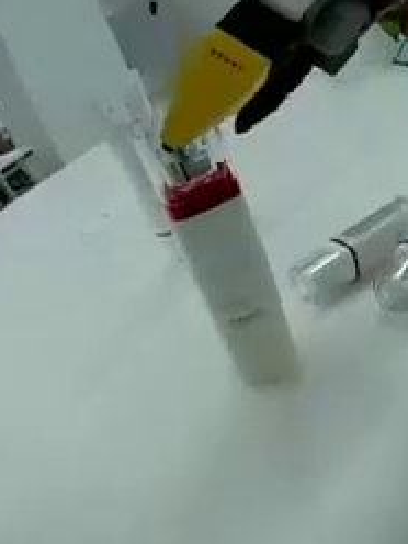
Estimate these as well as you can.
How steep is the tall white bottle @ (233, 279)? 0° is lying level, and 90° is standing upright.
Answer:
85°
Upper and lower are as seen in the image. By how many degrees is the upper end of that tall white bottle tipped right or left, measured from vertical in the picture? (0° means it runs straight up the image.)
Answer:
left by 21°
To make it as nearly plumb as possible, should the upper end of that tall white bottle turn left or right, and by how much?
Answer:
turn it left by 1°
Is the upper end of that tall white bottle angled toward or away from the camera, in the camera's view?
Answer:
toward the camera
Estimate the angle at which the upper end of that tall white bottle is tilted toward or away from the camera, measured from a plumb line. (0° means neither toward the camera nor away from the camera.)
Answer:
away from the camera by 5°
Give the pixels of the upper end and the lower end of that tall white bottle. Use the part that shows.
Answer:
(192, 172) and (274, 386)
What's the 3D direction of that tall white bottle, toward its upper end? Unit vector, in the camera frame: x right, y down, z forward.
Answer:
x=-0.35, y=-0.85, z=-0.40
